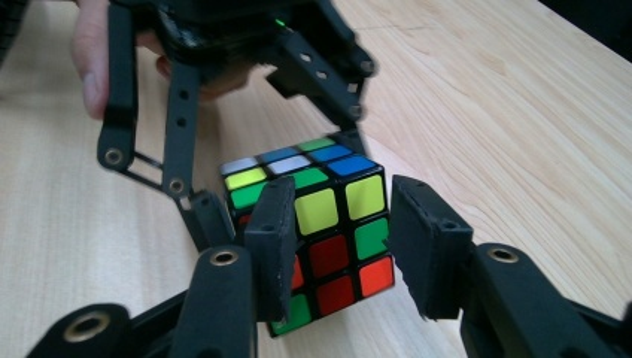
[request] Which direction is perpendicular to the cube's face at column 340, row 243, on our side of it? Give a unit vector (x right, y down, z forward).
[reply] x=0.35, y=0.24, z=-0.91
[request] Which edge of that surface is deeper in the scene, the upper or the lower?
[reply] lower
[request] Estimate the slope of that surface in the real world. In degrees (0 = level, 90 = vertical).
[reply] 51 deg
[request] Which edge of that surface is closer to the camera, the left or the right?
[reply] left
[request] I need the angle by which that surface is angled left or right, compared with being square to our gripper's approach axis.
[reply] 20 deg right
